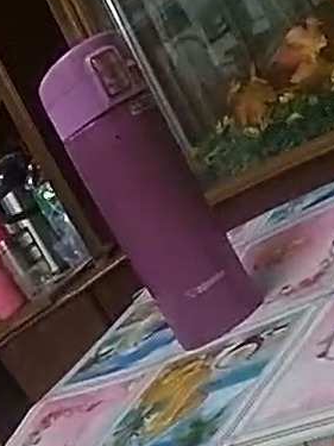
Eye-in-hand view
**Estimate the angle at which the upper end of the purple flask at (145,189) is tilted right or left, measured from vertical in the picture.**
left by 28°

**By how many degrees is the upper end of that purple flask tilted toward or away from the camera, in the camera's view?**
toward by 4°

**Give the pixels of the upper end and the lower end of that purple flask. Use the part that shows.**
(72,47) and (226,332)

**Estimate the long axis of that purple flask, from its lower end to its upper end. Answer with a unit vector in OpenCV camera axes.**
(-0.51, -0.85, -0.12)

